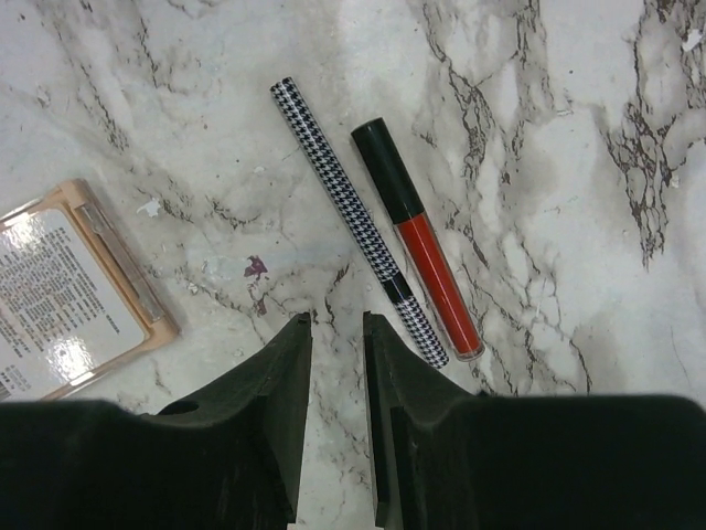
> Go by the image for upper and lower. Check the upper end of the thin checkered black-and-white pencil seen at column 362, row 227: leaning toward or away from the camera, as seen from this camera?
toward
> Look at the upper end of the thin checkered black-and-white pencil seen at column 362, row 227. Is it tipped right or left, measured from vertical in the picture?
left
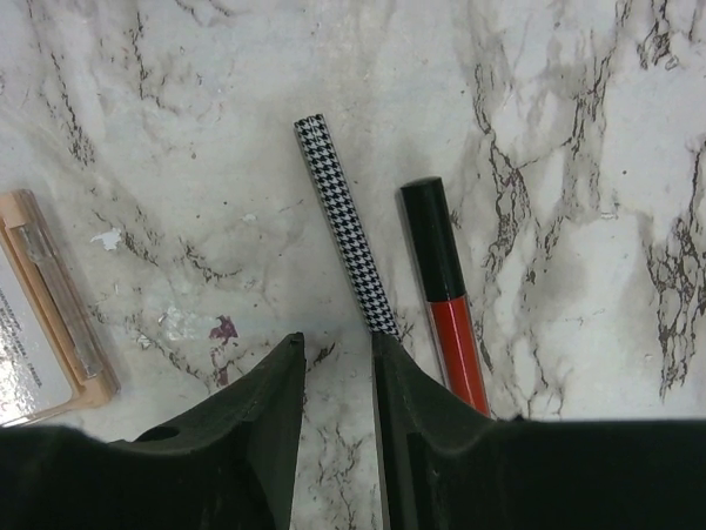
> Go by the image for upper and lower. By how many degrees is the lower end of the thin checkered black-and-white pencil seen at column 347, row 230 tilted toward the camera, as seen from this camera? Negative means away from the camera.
-9
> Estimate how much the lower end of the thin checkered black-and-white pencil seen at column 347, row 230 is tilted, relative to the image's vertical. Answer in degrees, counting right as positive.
20
